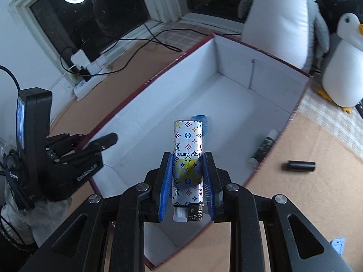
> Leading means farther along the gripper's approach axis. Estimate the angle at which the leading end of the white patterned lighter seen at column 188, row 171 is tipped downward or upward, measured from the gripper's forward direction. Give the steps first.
Ends: upper column 187, row 120; lower column 189, row 221
Axis, lower to upper (right, down, forward): x=0.00, y=-0.96, z=0.29
Fingers: x=0.03, y=-0.38, z=0.93
Result: 51° up
